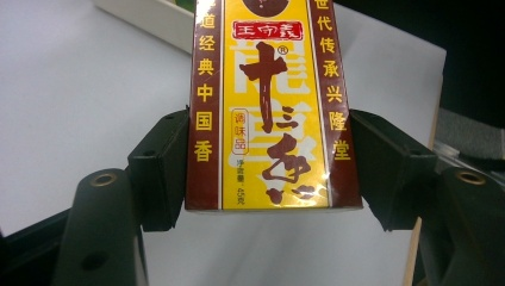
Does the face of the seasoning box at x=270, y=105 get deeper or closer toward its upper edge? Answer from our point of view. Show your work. Normal (right, down, forward): [0.07, -0.28, -0.96]
Result: deeper
